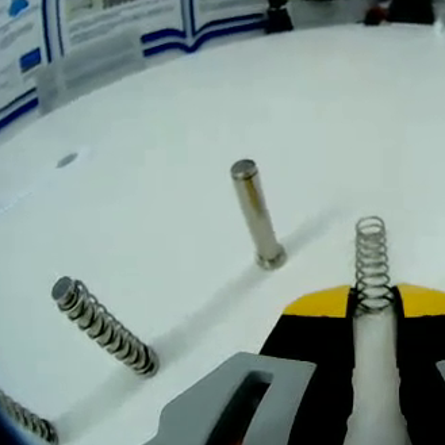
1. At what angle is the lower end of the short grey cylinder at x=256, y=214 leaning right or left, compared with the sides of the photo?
17° right
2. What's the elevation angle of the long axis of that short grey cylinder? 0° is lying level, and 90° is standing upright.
89°
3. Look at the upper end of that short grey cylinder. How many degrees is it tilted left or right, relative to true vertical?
0°
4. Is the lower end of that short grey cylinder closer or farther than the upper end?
farther
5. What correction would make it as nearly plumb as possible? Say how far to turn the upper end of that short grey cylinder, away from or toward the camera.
turn it 1° away from the camera
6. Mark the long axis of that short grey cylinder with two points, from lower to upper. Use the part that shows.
x=274, y=268 and x=241, y=160
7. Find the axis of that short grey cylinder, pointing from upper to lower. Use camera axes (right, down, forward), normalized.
(0.29, 0.71, 0.64)
